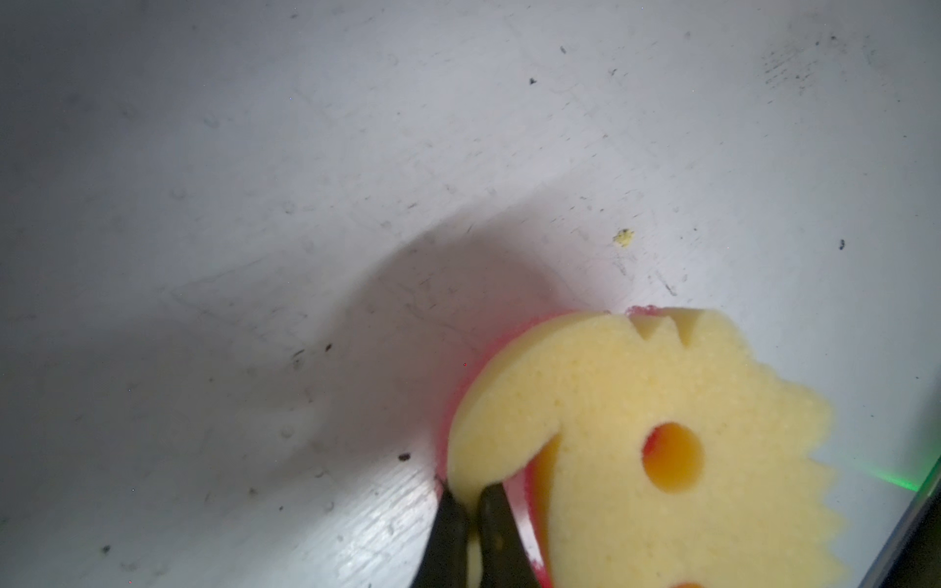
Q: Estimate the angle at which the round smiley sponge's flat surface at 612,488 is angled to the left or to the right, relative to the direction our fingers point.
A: 9 degrees to the right
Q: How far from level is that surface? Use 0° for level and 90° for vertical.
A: 9 degrees
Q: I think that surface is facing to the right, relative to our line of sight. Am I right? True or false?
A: true
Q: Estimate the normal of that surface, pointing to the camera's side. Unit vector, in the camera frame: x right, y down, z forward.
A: (0.15, -0.05, -0.99)
